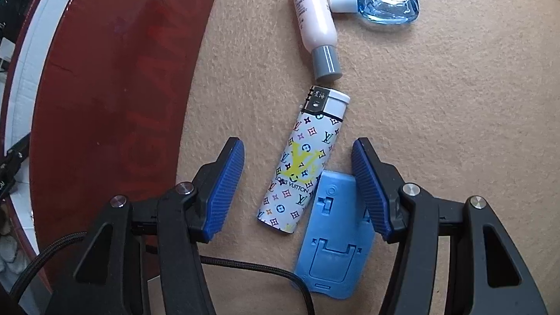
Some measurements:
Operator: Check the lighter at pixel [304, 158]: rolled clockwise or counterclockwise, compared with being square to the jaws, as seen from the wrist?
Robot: clockwise
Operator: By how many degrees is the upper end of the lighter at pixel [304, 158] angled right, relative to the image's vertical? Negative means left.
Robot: 23
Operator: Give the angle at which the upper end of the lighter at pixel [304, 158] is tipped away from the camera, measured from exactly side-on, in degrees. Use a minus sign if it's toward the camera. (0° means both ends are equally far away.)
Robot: -5
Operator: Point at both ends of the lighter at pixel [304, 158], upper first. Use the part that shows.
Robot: [332, 88] and [273, 227]
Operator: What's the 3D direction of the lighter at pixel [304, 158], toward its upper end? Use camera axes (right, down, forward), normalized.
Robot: [0.38, -0.92, -0.10]
